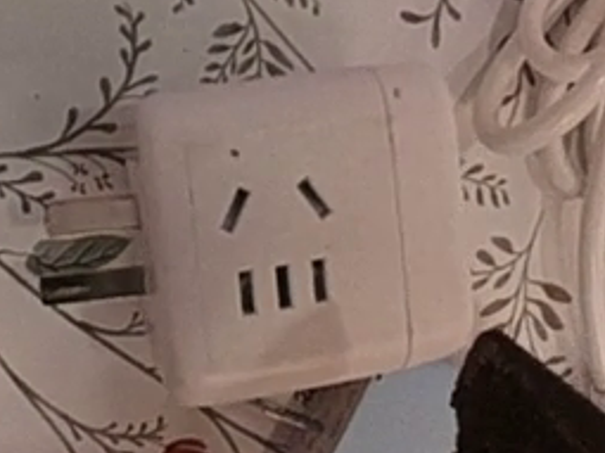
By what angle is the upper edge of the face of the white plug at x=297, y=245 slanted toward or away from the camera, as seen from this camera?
Toward by 7 degrees
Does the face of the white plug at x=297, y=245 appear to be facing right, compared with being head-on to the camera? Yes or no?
Yes
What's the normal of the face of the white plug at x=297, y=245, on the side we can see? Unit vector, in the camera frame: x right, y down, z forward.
x=0.25, y=0.10, z=-0.96
